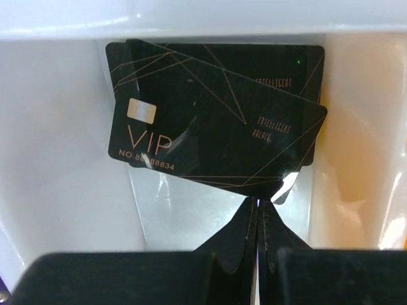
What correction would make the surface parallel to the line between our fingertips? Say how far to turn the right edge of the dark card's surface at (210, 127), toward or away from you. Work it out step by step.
Normal (right, down, forward): [-0.12, 0.41, -0.90]
Line between the fingertips: [0.98, 0.00, -0.18]
Result: Turn it toward me by 3°.
